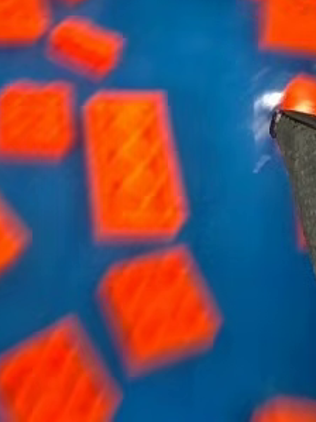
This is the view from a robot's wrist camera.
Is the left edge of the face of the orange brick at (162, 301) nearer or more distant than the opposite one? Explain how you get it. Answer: Normal (right, down, forward): x=0.24, y=-0.46, z=-0.86
Result: nearer
